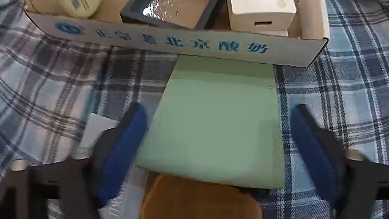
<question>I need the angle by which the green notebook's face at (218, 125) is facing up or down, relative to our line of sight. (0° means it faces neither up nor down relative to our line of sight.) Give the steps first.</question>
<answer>Normal (right, down, forward): (-0.01, -0.68, -0.74)
Result: Up by 39°</answer>
